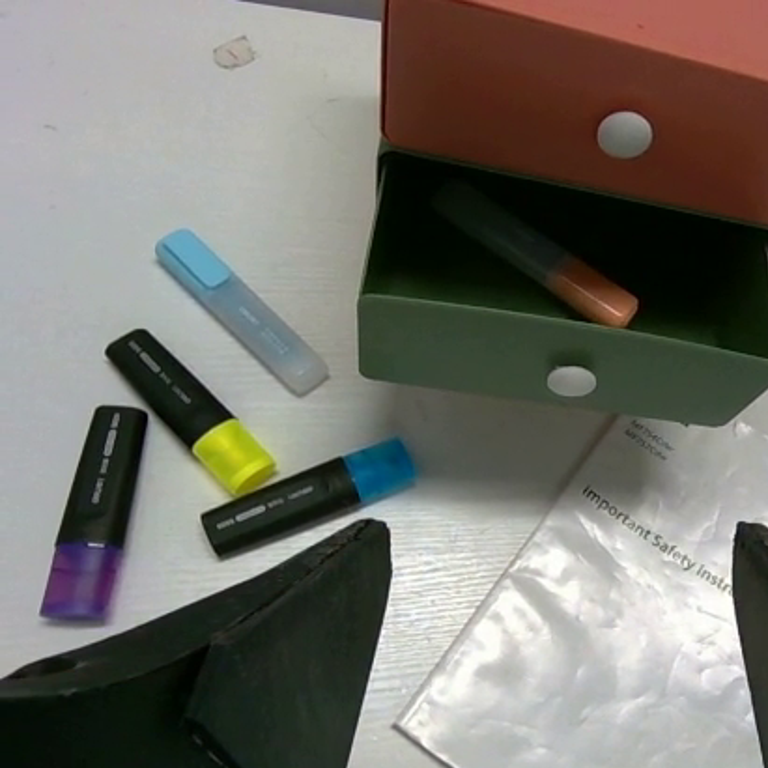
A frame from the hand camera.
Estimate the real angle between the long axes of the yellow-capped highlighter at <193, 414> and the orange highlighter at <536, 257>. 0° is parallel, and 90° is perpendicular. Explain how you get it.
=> Ends: lower <261, 484>; upper <119, 337>
Axis, upper to lower (right, down, forward): x=0.66, y=0.66, z=-0.36
Other ends: right <630, 321>; left <438, 190>
Other axis, left to right: x=0.76, y=0.56, z=-0.33
Result: 8 degrees.
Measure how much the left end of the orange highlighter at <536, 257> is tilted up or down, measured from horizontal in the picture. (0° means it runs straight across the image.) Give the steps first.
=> Ends: left <438, 190>; right <630, 321>
Result: 34 degrees up.
